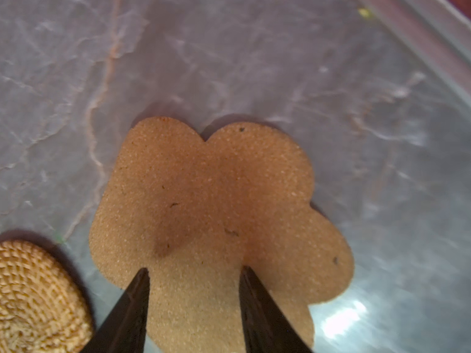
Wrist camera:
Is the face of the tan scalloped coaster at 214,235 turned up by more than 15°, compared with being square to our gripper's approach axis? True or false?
true
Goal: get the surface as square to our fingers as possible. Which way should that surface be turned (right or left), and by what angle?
turn it right by 15°
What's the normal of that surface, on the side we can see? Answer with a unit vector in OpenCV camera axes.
x=-0.02, y=0.05, z=-1.00
